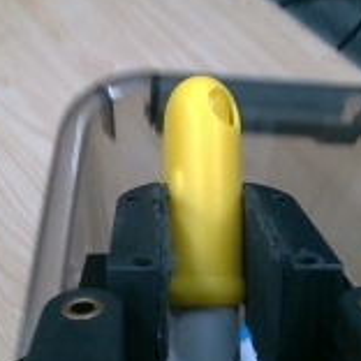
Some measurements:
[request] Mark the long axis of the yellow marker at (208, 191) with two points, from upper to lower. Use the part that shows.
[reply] (207, 77) and (209, 305)
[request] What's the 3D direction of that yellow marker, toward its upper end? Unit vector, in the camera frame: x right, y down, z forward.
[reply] (0.01, -0.92, 0.39)
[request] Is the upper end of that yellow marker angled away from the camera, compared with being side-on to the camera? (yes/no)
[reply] Yes
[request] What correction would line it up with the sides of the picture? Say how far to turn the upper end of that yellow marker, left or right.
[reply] Turn it 1 degree right
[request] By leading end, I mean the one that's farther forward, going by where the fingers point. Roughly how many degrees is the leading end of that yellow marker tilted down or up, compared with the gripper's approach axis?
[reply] 50 degrees up
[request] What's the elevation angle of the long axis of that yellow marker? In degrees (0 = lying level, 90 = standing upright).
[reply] 13 degrees
